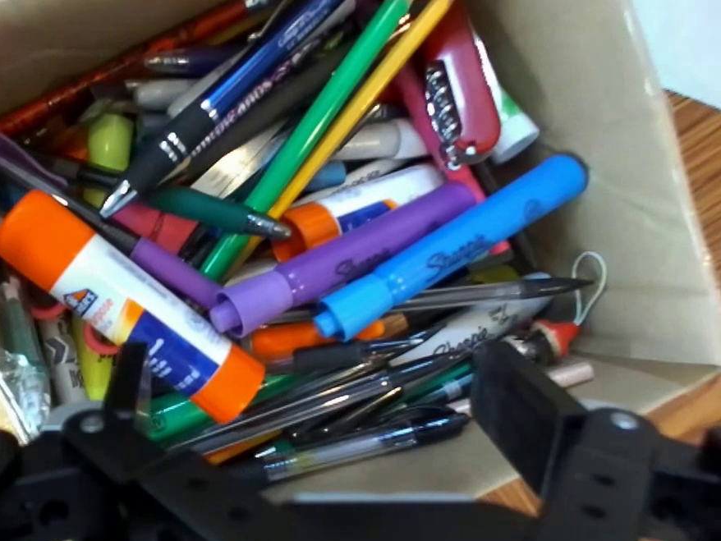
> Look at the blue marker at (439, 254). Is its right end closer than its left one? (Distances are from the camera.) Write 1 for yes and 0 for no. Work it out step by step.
Ends: right (583, 165); left (317, 329)
Axis, left to right (right, down, forward): x=0.78, y=-0.49, z=0.40
Result: 0
